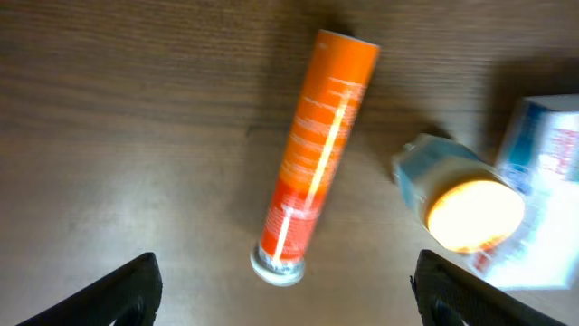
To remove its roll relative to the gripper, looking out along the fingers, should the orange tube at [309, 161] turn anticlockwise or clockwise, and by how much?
turn it anticlockwise by 14 degrees
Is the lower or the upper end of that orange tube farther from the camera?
the lower end
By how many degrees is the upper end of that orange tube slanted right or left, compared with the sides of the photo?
right by 17 degrees
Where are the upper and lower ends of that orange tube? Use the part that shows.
[348, 36] and [271, 283]
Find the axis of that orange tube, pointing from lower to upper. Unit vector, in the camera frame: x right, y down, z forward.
[0.24, -0.87, -0.43]
